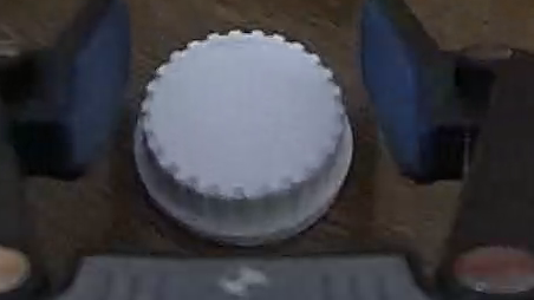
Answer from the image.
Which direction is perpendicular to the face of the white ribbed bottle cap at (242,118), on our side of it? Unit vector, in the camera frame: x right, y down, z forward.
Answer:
[-0.07, -0.61, -0.79]
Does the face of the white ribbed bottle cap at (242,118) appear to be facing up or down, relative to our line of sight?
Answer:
up
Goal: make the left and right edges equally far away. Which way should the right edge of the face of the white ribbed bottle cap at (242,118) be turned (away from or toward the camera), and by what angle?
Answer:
turn it away from the camera by 6 degrees
